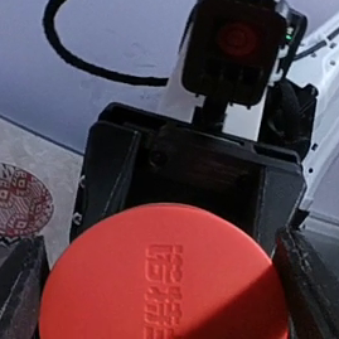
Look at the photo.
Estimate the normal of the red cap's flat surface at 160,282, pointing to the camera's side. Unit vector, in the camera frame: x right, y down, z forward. x=0.04, y=-0.15, z=-0.99
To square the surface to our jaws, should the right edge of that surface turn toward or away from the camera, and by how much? Turn it toward the camera by 1 degree.
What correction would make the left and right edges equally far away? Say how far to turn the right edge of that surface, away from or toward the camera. Turn it toward the camera by 1 degree.
